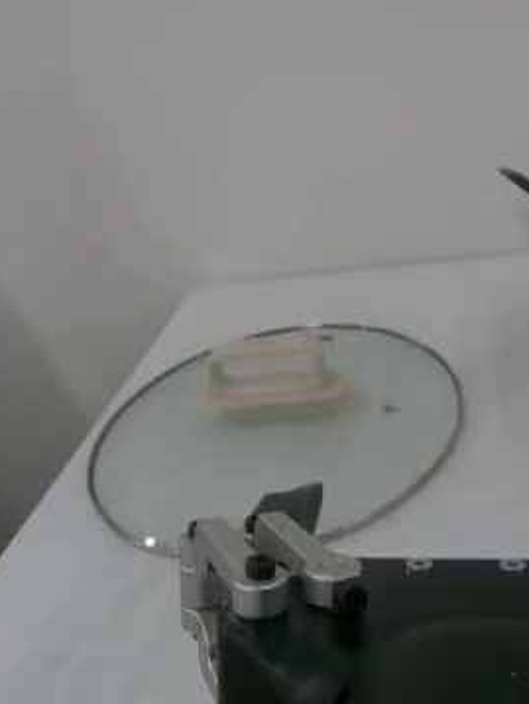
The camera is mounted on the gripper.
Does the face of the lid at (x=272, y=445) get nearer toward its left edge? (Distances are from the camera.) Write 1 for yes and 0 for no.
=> 0
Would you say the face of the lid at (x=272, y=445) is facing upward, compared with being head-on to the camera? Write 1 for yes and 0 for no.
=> 1
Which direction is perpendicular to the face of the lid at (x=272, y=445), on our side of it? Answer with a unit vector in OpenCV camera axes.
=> [-0.24, -0.84, -0.49]
